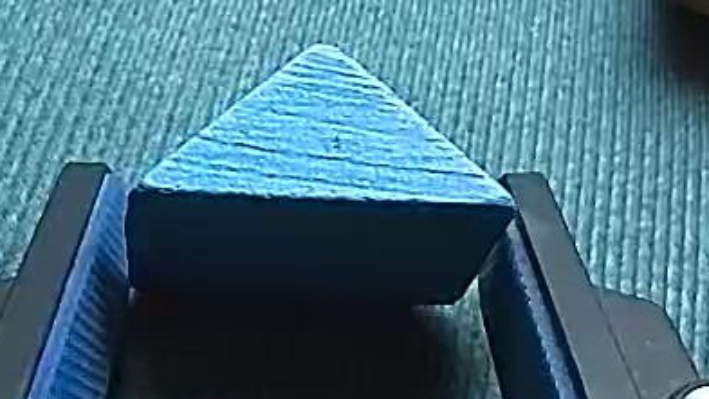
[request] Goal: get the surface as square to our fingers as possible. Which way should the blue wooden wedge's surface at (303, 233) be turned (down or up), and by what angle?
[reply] turn it 22° up
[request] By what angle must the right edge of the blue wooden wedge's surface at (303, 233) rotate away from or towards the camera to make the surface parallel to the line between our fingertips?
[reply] turn it 2° away from the camera
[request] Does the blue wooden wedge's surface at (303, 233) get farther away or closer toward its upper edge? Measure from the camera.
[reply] closer
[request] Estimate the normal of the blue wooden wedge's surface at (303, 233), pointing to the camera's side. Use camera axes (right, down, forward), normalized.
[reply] x=0.02, y=0.80, z=-0.60
